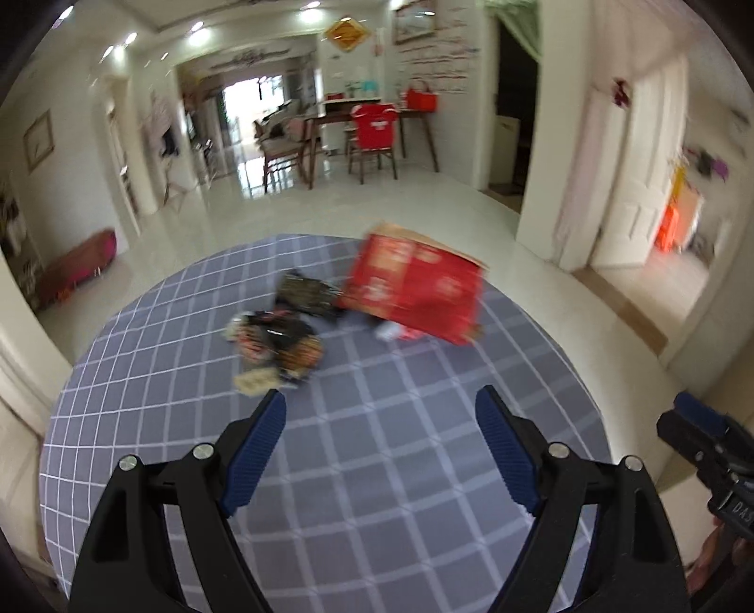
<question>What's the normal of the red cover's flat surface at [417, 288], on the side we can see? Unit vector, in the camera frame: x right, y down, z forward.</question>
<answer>[-0.21, -0.22, -0.95]</answer>
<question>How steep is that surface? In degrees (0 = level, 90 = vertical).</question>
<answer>37 degrees</answer>
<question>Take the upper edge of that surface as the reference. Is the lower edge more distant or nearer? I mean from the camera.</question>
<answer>nearer</answer>
